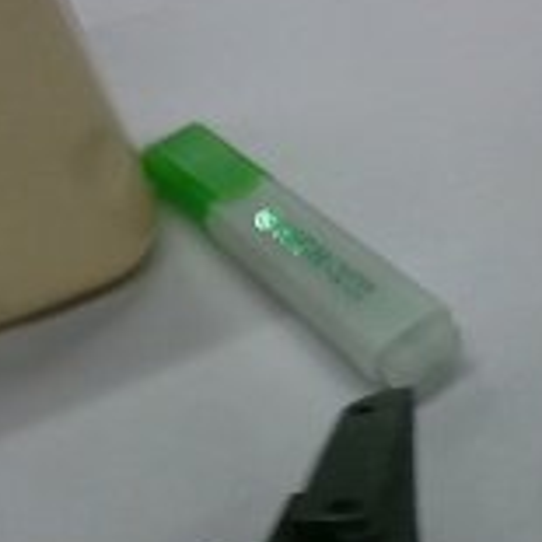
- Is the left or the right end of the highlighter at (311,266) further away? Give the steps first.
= Ends: left (156,138); right (449,379)
Axis, right to left (right, down, forward): x=-0.55, y=-0.48, z=0.68
Result: The left end
